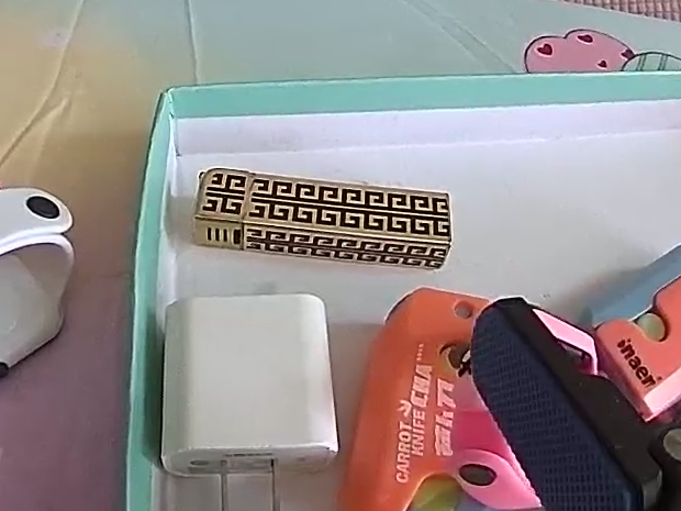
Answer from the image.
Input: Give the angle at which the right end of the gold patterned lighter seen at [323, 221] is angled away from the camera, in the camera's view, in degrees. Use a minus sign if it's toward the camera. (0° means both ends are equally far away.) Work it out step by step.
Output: Ends: right [452, 237]; left [194, 202]
Axis, left to right (right, down, forward): (0.99, 0.14, 0.08)
Result: 3
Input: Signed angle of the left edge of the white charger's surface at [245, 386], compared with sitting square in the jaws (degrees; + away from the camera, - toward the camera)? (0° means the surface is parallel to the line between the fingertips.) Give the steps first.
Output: Normal (right, down, forward): (0.16, -0.52, -0.84)
Line between the fingertips: (0.97, -0.02, 0.23)
Result: 2
